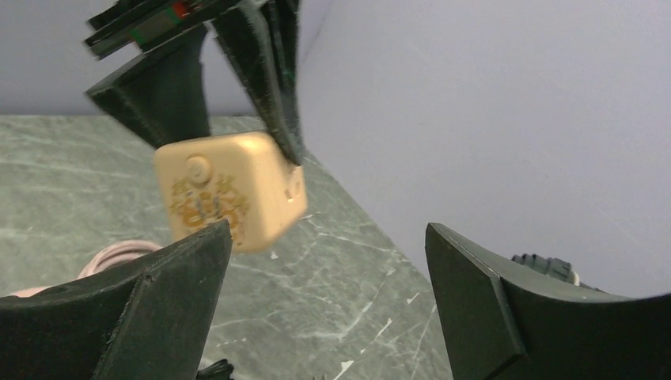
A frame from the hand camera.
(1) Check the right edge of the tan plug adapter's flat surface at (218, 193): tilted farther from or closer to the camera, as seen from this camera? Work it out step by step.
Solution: Normal (right, down, forward): x=-0.19, y=0.22, z=-0.96
Result: Closer to the camera.
